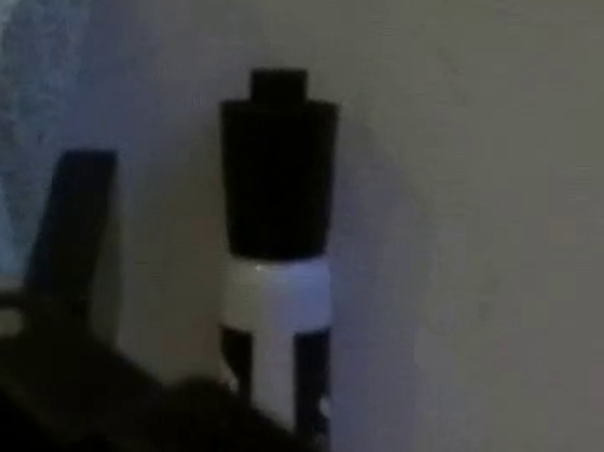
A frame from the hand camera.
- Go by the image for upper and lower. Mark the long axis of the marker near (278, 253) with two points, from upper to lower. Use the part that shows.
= (275, 69) and (281, 448)
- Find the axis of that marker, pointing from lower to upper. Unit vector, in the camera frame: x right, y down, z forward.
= [-0.01, -0.97, -0.22]
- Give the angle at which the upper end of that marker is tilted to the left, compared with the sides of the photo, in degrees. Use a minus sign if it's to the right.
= 1
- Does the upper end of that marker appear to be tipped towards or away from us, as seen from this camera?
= Towards
